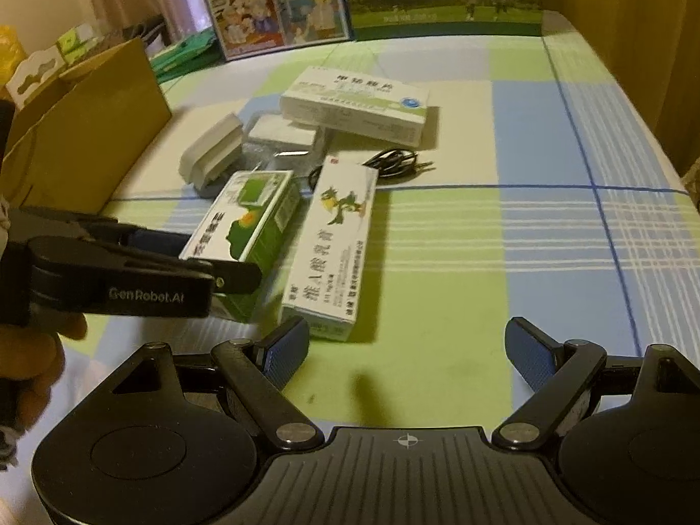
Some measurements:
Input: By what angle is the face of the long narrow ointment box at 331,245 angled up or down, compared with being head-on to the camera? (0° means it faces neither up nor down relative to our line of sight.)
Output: Up by 38 degrees
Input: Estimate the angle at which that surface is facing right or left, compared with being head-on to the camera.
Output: Right by 15 degrees
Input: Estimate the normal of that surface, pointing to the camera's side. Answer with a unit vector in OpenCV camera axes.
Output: x=0.24, y=-0.58, z=-0.78
